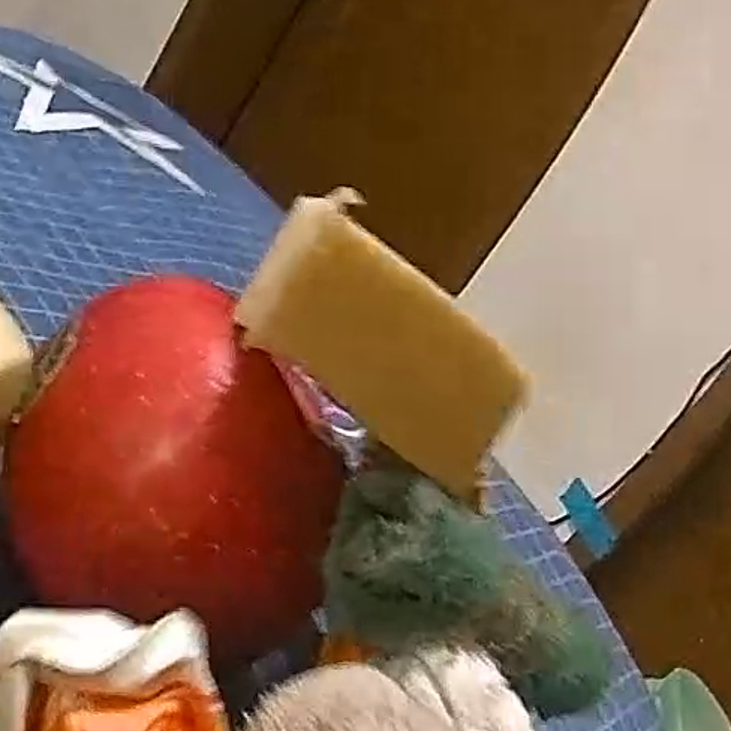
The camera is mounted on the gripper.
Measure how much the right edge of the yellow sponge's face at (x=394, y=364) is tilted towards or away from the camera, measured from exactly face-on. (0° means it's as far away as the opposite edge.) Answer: 21° away.
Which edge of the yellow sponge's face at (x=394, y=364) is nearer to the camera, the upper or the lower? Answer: Upper.
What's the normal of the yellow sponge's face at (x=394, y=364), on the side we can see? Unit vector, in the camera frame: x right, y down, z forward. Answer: x=0.32, y=0.33, z=-0.89
